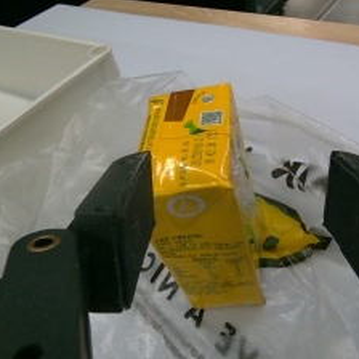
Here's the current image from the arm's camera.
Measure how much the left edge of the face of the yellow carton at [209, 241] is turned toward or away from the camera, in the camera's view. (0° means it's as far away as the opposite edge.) 2 degrees away.
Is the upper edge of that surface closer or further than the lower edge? Closer.
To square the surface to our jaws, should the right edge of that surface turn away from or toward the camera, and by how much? 0 degrees.
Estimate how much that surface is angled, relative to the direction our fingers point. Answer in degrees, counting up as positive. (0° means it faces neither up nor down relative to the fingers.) -27
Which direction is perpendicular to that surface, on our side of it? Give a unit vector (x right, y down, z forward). x=-0.08, y=0.74, z=-0.67
